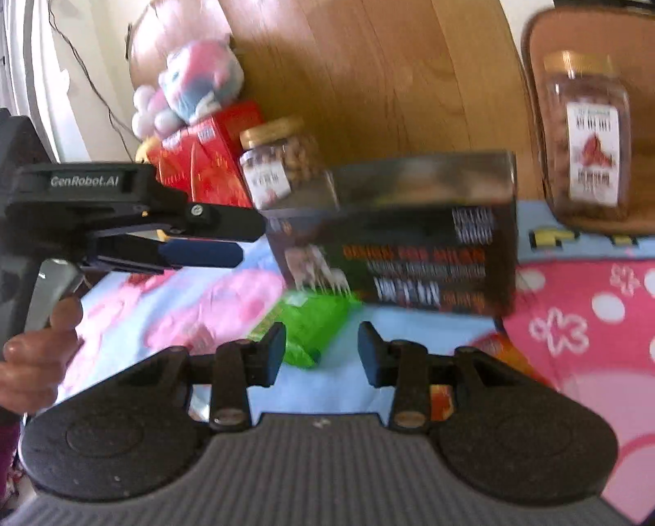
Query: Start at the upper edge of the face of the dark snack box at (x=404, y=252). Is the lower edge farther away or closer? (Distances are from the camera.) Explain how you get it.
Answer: Normal (right, down, forward): [-0.52, 0.52, -0.68]
Result: farther away
